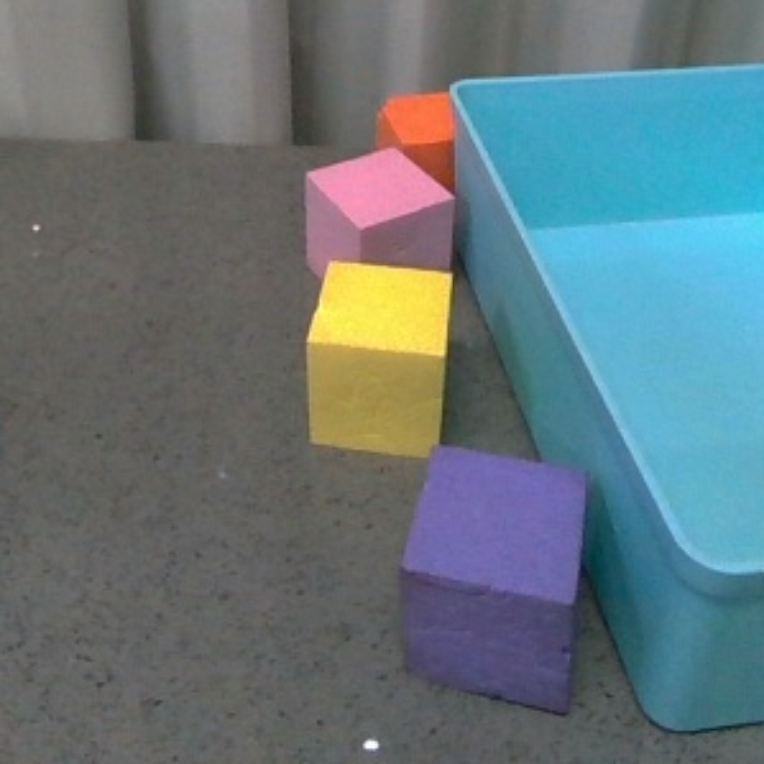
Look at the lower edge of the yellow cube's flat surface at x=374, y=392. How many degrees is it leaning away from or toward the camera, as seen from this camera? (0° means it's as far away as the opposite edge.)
46 degrees away from the camera.

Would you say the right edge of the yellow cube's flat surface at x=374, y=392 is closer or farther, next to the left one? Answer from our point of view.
Closer.

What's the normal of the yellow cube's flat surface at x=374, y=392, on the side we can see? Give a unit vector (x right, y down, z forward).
x=-0.15, y=0.70, z=-0.69

